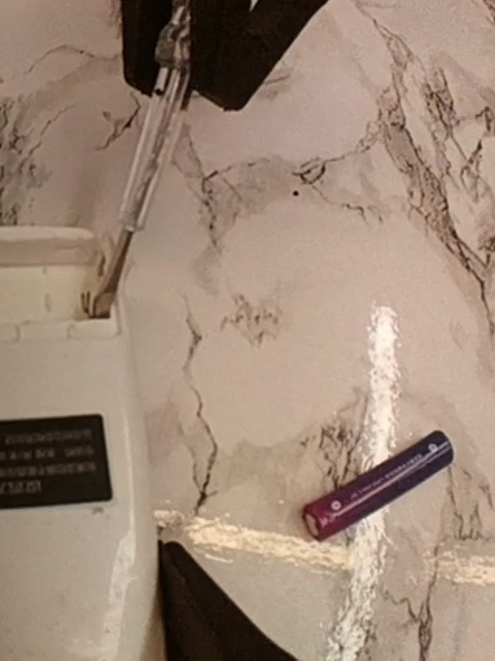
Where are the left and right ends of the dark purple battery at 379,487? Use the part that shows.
307,526 and 450,443
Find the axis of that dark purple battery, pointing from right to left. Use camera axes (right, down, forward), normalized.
[-0.88, 0.36, -0.31]
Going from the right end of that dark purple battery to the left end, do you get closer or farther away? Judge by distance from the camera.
Closer
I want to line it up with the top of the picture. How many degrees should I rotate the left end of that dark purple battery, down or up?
Turn it up by 30 deg
